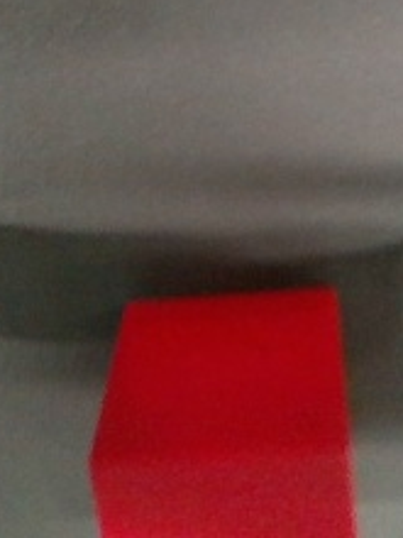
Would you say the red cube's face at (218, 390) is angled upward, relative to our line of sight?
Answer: yes
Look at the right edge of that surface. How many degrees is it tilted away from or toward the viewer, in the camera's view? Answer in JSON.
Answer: {"direction": "toward", "degrees": 9}
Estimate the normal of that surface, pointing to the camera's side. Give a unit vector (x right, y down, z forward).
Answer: x=-0.11, y=-0.80, z=-0.59
